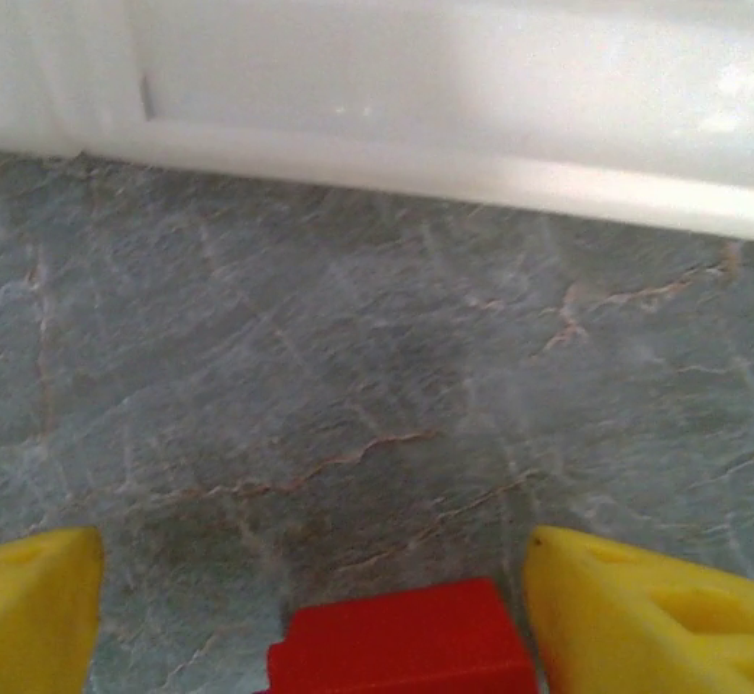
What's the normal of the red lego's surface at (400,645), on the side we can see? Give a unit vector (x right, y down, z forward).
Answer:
[-0.21, -0.97, -0.06]
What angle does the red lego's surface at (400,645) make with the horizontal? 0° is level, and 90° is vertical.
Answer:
85°
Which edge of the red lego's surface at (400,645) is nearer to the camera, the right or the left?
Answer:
The right edge
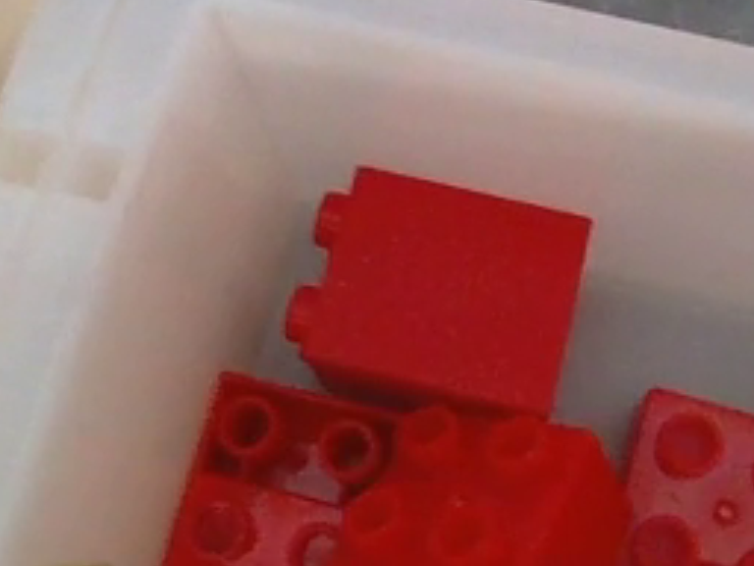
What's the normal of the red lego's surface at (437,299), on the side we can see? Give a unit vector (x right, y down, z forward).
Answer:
[-0.08, -0.26, -0.96]
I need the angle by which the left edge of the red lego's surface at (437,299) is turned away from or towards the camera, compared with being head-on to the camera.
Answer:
2° away from the camera
